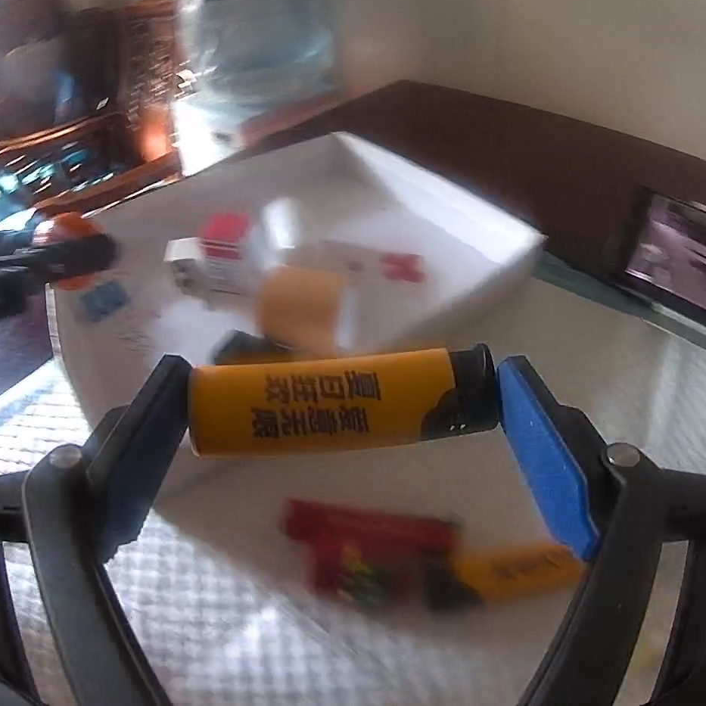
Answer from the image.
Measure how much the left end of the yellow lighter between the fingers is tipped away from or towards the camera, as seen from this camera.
towards the camera by 5°
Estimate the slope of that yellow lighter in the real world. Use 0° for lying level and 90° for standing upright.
4°
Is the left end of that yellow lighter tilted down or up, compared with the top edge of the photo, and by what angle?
down by 4°
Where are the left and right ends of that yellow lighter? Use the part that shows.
[188, 410] and [497, 387]
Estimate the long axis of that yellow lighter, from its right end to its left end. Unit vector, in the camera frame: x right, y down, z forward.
x=-0.99, y=0.07, z=-0.11
